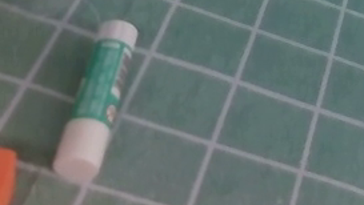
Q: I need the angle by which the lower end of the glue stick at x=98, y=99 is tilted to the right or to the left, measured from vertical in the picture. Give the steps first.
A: Ends: lower x=72, y=181; upper x=122, y=21
Result: Left by 17°.
